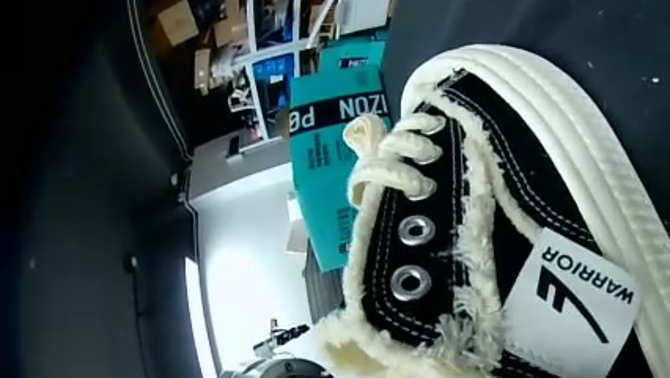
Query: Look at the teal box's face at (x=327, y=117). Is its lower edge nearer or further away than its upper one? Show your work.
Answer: Normal (right, down, forward): x=-0.08, y=-0.50, z=-0.86
Result: Nearer.
